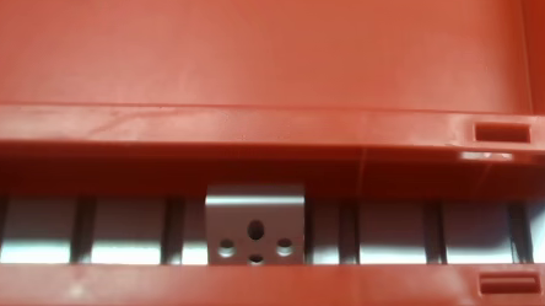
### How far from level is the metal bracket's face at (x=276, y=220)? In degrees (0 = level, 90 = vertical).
46 degrees

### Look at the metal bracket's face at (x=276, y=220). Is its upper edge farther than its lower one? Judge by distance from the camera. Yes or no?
no

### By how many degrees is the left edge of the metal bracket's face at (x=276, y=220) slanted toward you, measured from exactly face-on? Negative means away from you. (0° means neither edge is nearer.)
-4

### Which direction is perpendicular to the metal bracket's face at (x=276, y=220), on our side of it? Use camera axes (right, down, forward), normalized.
x=-0.06, y=0.48, z=-0.87

